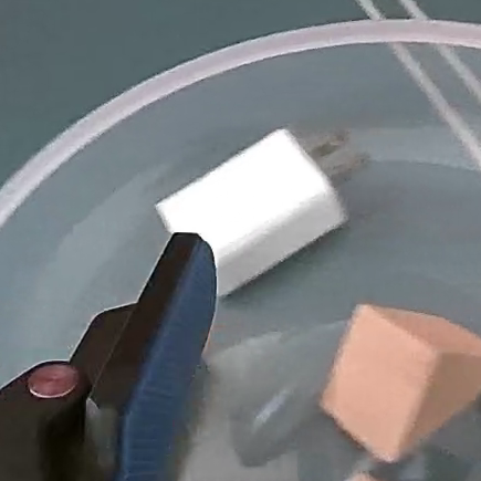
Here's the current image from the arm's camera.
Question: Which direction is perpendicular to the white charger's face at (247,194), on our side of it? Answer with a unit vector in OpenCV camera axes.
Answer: x=-0.32, y=-0.48, z=-0.81

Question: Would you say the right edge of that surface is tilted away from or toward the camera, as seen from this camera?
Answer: toward the camera

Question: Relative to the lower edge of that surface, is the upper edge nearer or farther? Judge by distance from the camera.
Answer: farther

